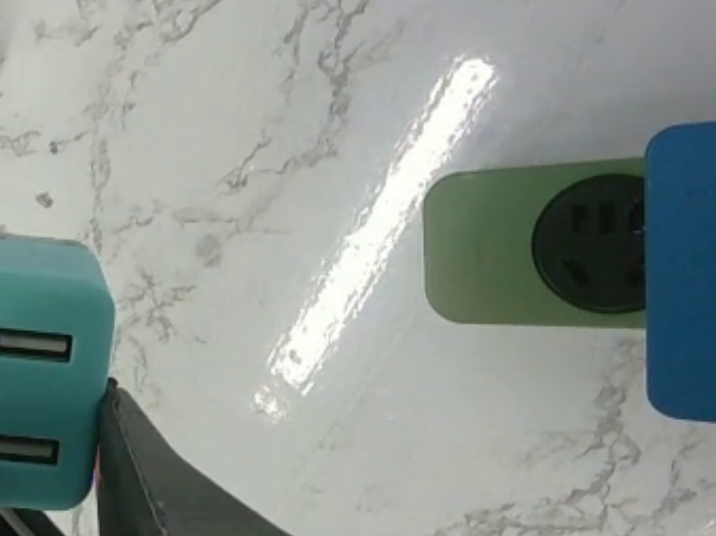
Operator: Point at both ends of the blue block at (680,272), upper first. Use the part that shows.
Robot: (680,125) and (679,419)
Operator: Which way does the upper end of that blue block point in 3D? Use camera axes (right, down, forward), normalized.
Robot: [-0.04, -1.00, -0.08]
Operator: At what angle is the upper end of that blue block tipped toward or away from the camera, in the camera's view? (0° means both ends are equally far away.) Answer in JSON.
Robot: {"direction": "toward", "degrees": 6}
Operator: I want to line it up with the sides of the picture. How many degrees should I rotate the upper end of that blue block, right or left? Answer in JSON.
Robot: {"turn": "none", "degrees": 0}
